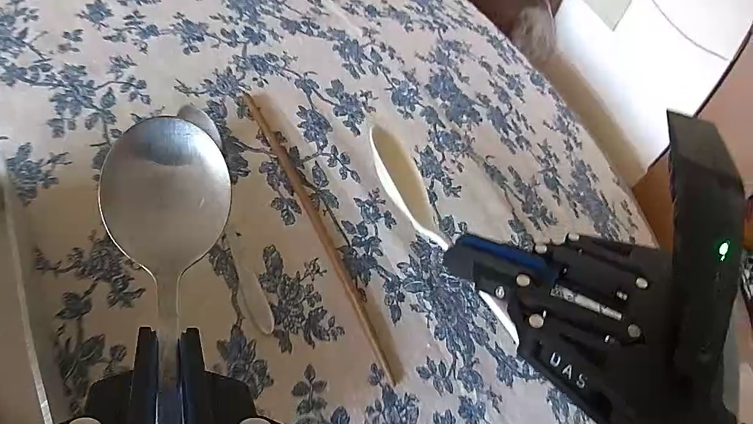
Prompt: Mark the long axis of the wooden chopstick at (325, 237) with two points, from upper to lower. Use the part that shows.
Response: (245, 93) and (393, 385)

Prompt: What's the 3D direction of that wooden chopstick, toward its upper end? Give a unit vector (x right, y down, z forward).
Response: x=-0.49, y=-0.82, z=0.29

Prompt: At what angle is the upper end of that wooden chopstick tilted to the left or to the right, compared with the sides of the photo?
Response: 27° left

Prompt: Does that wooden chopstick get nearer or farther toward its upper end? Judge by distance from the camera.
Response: Farther

